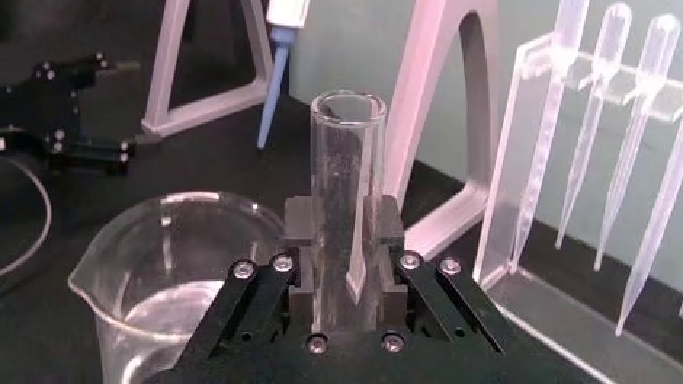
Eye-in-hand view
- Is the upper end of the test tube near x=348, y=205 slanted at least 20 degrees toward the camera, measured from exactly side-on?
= yes
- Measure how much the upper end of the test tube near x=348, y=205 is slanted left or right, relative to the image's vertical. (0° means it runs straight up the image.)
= 2 degrees right
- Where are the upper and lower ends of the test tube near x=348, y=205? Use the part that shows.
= x=352, y=91 and x=343, y=332
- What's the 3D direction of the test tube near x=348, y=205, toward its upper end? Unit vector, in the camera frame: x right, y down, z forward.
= (0.04, -0.89, -0.46)
